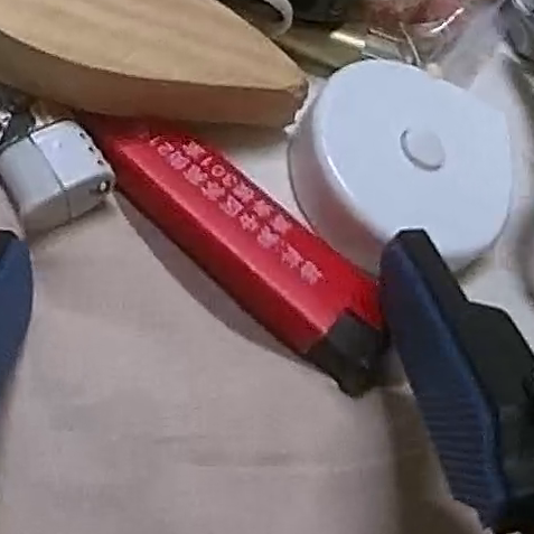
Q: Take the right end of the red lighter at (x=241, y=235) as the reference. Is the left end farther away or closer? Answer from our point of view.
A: farther away
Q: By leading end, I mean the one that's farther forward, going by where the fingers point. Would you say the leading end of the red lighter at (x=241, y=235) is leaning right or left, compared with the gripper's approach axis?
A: left
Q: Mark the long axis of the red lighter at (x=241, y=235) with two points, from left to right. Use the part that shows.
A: (x=95, y=101) and (x=389, y=365)
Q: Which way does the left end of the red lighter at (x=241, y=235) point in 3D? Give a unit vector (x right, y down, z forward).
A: x=-0.74, y=-0.67, z=0.08
